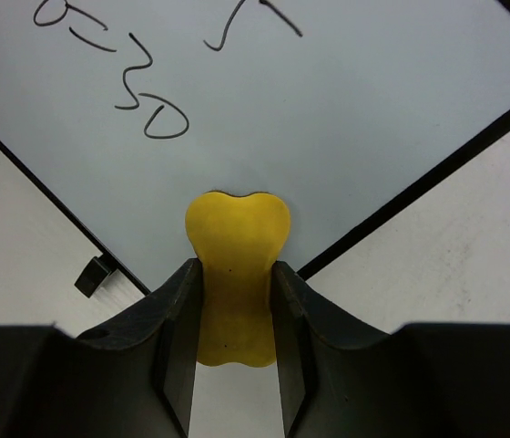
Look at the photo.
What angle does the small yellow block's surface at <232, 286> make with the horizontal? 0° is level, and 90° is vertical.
16 degrees.
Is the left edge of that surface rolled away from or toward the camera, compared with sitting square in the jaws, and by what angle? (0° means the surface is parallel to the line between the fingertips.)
3 degrees away from the camera.
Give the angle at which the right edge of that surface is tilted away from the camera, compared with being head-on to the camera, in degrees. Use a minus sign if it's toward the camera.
-3
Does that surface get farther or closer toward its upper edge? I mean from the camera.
Closer.
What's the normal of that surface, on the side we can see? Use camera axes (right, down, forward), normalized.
x=0.00, y=0.20, z=-0.98
